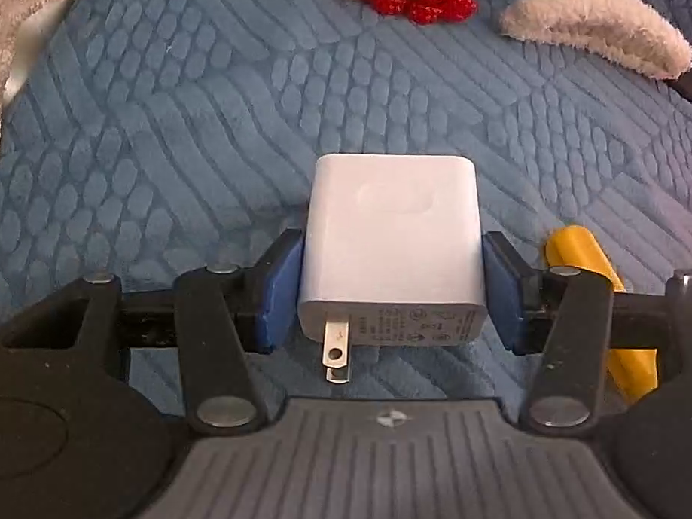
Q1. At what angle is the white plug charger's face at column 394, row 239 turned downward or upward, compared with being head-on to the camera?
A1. upward by 28°

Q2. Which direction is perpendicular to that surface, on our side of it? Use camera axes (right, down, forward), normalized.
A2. [-0.02, -0.44, -0.90]

